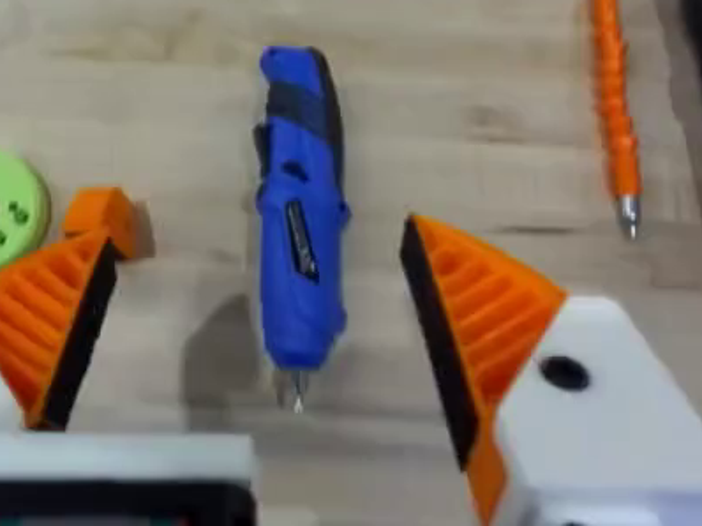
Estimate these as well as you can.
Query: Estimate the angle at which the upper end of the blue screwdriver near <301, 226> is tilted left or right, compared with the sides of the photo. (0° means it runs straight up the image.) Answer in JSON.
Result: {"direction": "left", "degrees": 1}
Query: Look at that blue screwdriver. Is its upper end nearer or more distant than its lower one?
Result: more distant
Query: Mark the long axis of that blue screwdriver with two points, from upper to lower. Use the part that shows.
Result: <300, 45> and <303, 412>
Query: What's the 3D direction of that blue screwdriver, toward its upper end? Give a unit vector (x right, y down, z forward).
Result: [-0.02, -0.98, 0.22]
